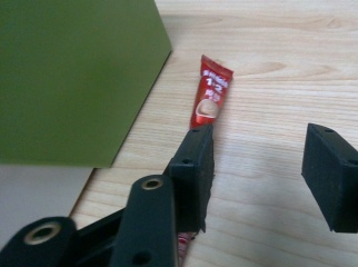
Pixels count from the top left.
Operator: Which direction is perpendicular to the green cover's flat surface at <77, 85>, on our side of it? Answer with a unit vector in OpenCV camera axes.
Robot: [0.90, 0.09, -0.43]
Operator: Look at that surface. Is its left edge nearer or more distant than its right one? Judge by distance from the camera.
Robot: Nearer.
